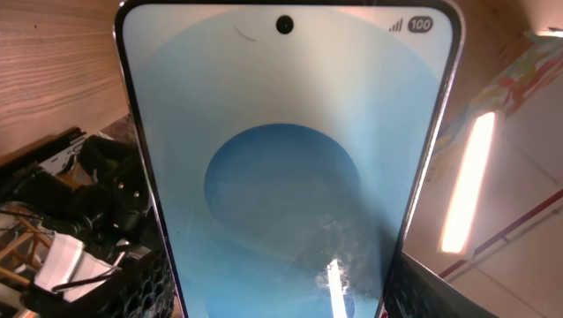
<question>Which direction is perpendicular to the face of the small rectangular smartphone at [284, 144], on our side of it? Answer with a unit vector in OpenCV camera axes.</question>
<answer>(-0.03, 0.42, -0.91)</answer>
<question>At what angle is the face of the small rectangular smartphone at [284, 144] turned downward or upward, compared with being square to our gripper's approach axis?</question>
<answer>upward by 1 degree</answer>
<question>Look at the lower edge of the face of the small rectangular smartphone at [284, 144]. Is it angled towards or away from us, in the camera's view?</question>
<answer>away from us</answer>
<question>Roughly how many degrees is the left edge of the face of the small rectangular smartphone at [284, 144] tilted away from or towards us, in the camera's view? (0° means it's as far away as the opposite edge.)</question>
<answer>away from us by 1 degree</answer>
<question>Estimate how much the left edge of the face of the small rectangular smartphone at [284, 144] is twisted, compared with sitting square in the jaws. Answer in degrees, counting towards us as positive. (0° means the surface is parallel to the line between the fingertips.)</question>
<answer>-2</answer>
